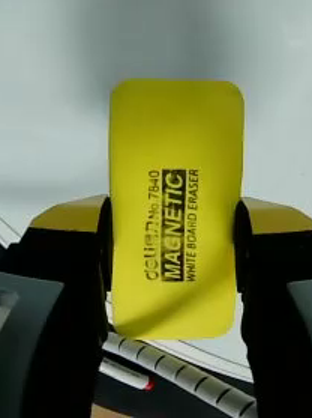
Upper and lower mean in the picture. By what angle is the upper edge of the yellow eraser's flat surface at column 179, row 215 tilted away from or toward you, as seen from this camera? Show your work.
Normal (right, down, forward): [-0.02, 0.24, -0.97]
Result: 15 degrees toward

